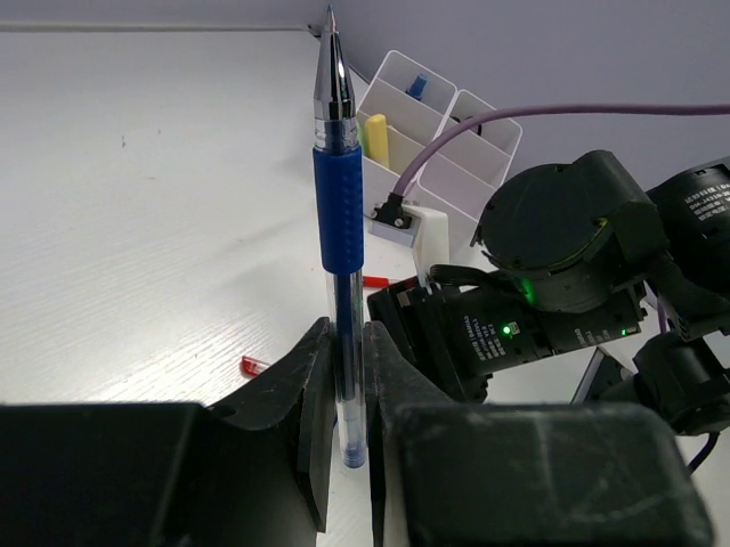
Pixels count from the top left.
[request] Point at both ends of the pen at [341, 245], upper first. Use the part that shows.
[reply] [328, 6] and [353, 467]
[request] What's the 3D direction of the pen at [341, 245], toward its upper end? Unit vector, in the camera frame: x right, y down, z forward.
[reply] (-0.02, -0.82, -0.58)
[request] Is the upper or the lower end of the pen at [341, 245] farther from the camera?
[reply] The lower end.
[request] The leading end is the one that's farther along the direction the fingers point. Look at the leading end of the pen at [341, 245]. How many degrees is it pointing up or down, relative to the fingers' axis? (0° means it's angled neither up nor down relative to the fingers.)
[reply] 75 degrees up.
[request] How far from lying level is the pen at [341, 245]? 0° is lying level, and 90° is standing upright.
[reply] 62 degrees.
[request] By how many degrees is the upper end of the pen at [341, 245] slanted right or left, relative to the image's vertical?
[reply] 3 degrees left.
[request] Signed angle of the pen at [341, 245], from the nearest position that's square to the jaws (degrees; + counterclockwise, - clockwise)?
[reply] 0
